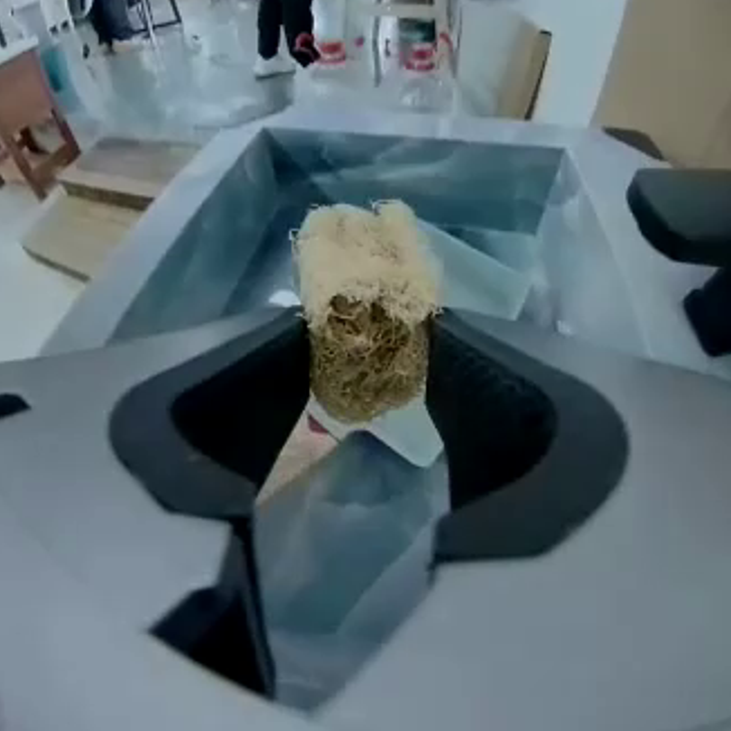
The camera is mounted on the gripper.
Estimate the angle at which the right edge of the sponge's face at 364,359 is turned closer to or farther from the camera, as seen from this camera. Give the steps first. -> Normal (right, down, forward): [0.01, 0.57, -0.82]
Result: Farther by 1°
